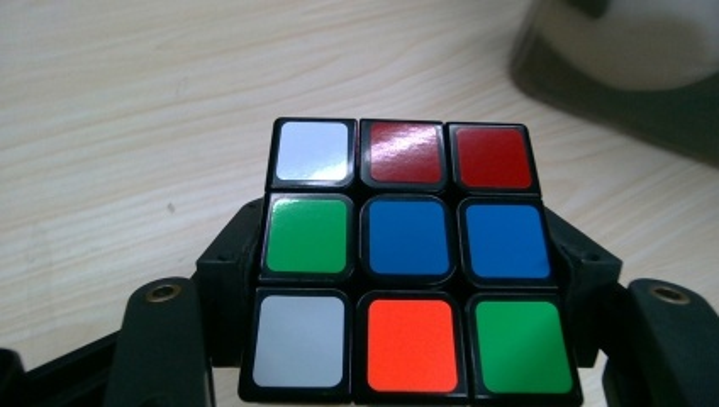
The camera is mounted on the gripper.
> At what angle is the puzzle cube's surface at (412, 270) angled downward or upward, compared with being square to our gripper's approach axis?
Upward by 44°.
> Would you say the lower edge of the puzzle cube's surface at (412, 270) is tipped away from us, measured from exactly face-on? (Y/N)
N
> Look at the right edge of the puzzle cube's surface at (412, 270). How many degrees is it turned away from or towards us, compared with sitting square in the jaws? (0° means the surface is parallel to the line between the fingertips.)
Towards us by 1°.
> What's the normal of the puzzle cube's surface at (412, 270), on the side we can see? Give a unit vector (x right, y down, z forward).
x=-0.02, y=-0.44, z=-0.90
